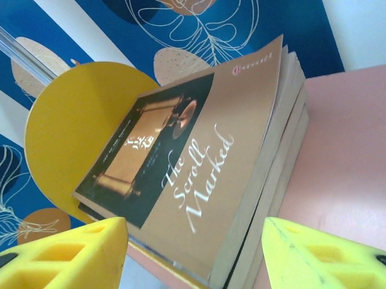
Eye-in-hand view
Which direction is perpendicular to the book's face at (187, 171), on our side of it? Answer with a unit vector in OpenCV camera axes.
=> (-0.63, -0.53, -0.57)
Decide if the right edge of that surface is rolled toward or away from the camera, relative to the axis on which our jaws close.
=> Toward the camera.
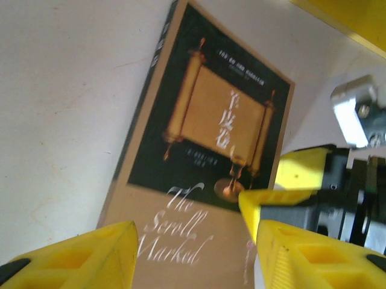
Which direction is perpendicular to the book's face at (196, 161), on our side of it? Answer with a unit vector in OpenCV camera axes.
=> (0.57, -0.02, -0.82)
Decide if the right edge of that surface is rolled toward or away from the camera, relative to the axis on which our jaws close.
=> Away from the camera.
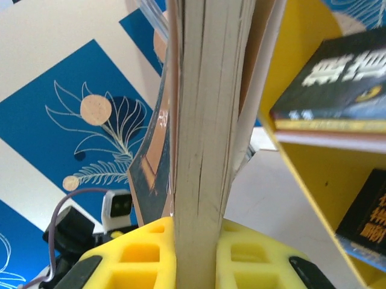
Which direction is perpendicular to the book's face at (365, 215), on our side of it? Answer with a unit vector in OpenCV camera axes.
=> (-0.62, -0.67, -0.40)
